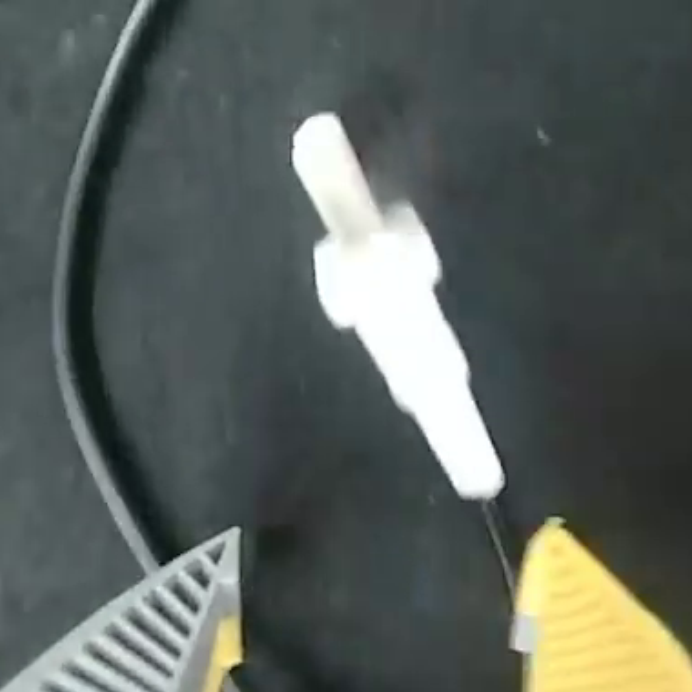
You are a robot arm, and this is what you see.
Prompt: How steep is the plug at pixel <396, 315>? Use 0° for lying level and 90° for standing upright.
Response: 0 deg

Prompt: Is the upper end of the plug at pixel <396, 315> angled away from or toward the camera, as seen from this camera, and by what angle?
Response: toward by 14 deg

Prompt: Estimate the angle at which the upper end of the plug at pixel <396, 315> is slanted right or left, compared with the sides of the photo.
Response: left by 26 deg

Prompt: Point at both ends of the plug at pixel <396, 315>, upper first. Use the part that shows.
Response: <303, 121> and <487, 501>

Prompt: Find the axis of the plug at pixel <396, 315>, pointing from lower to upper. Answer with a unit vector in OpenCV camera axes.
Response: (-0.44, -0.86, -0.24)

